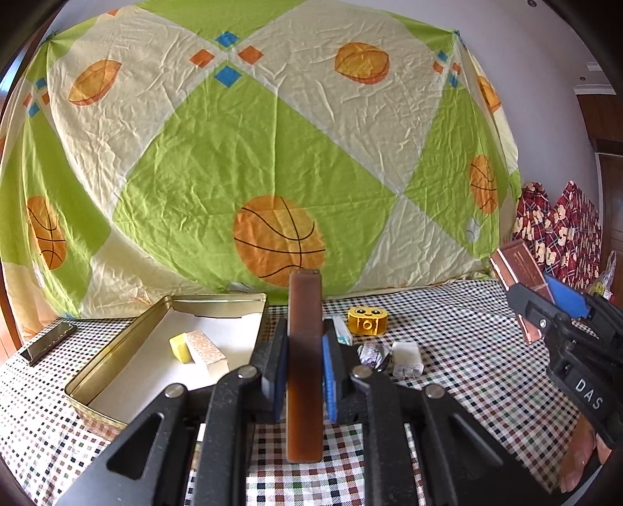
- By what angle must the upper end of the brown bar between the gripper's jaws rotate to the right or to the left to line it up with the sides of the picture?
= Turn it 1° left
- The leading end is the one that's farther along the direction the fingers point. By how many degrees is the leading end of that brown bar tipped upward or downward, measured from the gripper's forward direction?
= 49° up
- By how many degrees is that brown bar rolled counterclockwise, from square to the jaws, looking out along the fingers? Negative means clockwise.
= -2
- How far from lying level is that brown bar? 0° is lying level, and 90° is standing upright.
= 48°
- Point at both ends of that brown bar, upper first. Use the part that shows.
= x=307, y=269 and x=302, y=463
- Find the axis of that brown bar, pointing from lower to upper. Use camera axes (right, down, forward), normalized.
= x=0.01, y=-0.88, z=0.48
